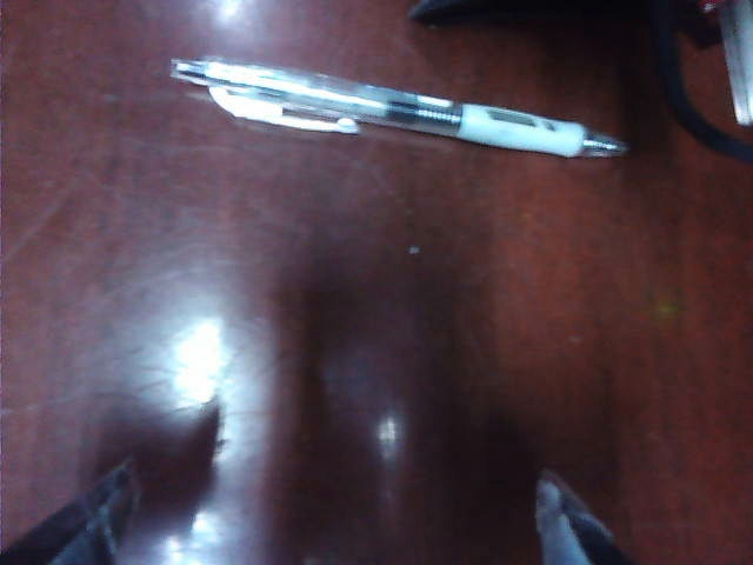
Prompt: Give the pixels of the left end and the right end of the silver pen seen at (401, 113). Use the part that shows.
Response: (171, 80) and (628, 144)

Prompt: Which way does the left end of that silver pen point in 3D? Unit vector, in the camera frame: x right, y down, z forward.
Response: [-0.99, -0.11, -0.08]

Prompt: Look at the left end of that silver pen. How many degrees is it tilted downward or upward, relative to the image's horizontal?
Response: Up by 8 deg.

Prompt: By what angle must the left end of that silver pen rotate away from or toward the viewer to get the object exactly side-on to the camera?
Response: Turn it away from the viewer by 6 deg.

